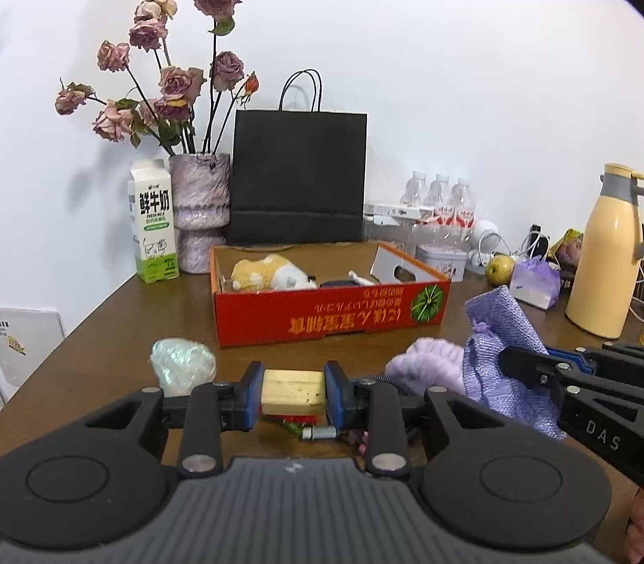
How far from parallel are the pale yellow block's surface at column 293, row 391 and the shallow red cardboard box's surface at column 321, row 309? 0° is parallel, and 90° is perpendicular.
74 degrees.
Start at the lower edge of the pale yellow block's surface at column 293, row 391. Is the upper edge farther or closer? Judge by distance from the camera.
Farther.
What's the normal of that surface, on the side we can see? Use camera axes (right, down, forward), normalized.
[0.11, -0.77, -0.62]
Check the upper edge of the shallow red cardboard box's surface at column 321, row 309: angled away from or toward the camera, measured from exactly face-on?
Toward.
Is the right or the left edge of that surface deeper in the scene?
Right.
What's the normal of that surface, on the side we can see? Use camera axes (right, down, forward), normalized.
[0.32, 0.39, -0.86]
